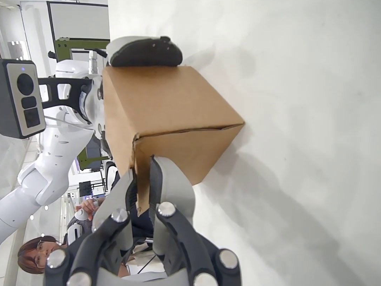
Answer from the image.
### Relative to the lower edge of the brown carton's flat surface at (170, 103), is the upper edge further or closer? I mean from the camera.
further

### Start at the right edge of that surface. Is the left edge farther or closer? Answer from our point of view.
closer

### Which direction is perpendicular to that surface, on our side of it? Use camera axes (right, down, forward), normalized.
x=0.30, y=-0.64, z=-0.71

